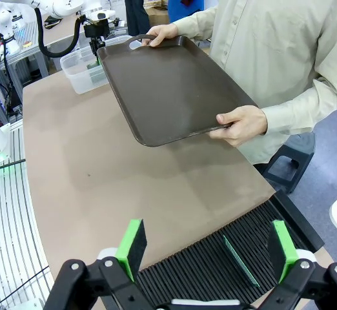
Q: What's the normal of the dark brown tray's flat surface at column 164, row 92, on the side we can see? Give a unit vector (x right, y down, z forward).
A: (0.10, -0.58, -0.80)
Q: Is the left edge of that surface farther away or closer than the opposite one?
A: Closer
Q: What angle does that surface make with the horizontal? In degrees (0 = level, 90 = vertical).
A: 7°
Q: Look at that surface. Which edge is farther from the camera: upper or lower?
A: The upper edge
